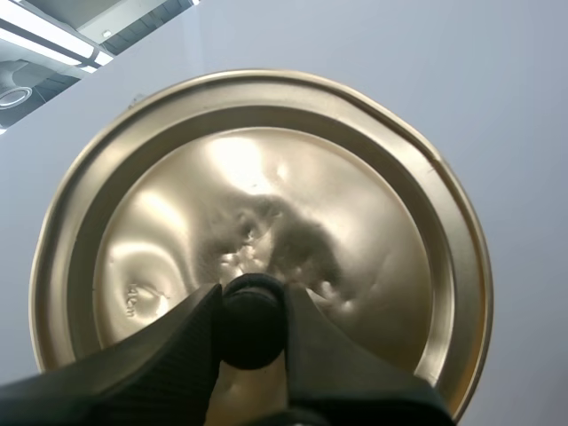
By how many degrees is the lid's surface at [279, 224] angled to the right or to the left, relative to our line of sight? Left by 3°
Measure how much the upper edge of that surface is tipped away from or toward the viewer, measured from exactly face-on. Away by 2°
